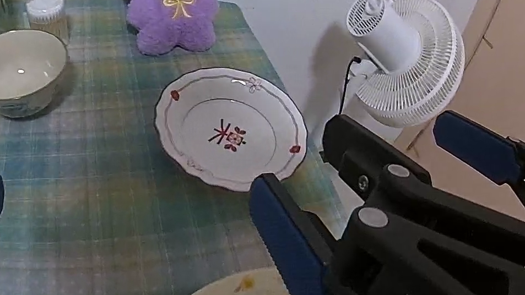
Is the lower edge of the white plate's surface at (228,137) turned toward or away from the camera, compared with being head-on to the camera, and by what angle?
38 degrees toward
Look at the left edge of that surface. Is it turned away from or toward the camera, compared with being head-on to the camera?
Toward
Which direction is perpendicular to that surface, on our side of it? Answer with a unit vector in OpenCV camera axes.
(0.30, -0.58, -0.76)
